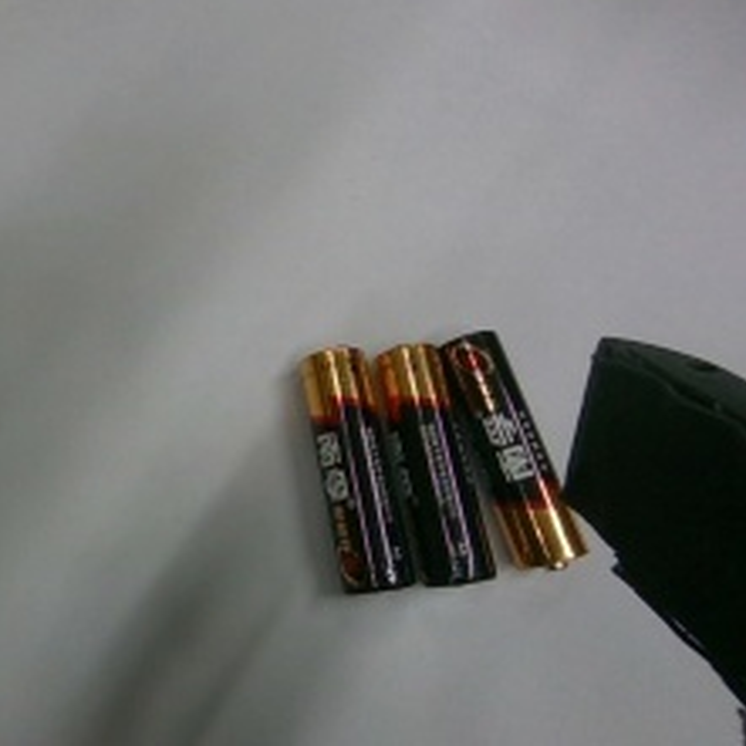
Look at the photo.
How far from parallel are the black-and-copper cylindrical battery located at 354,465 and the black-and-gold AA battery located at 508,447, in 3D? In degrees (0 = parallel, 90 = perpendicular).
6°
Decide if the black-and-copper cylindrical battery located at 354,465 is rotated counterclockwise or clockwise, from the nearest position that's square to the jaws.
counterclockwise
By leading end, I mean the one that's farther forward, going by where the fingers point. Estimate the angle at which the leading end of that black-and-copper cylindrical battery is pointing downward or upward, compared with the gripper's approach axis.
54° upward
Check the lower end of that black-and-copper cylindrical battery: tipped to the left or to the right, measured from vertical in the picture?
to the right
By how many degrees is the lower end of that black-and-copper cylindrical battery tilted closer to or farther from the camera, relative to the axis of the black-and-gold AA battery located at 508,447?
4° closer to the camera
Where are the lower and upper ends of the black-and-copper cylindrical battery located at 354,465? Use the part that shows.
380,589 and 329,349
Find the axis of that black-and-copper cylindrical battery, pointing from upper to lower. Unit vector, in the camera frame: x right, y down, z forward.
(0.21, 0.95, -0.23)
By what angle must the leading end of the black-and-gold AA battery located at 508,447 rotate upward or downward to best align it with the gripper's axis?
turn it 56° downward
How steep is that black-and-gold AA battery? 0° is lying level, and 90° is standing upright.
2°
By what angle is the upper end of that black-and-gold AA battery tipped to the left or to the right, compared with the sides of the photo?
20° to the left
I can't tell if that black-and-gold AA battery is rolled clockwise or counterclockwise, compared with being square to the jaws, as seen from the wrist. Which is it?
counterclockwise
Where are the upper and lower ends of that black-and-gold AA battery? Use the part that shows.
468,334 and 552,570
